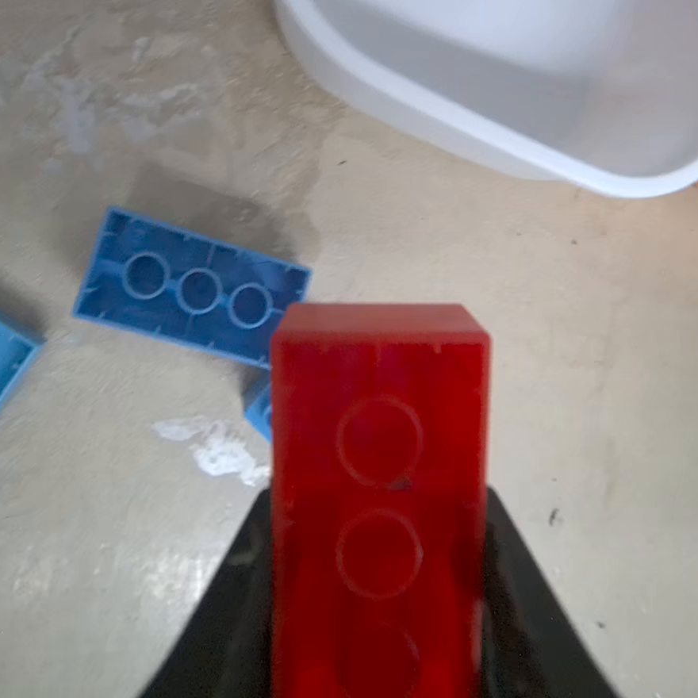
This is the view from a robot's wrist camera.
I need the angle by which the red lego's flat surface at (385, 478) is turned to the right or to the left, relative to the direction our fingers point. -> 2 degrees right
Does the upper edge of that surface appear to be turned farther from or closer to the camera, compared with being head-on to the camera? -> closer
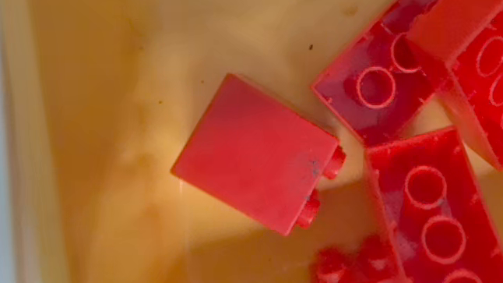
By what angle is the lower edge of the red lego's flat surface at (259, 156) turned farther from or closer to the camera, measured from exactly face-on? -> 7 degrees farther
